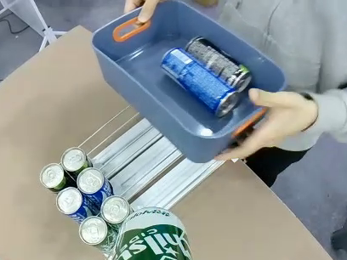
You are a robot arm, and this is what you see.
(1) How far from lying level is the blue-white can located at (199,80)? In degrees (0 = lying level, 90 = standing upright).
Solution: 3 degrees
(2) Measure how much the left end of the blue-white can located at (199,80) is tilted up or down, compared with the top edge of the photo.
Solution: Up by 40 degrees
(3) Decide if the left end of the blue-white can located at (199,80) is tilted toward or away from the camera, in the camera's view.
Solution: Away from the camera
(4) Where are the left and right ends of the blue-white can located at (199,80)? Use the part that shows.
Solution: (165,53) and (232,109)
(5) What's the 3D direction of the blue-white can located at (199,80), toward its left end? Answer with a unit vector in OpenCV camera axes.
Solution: x=-0.69, y=-0.65, z=0.31
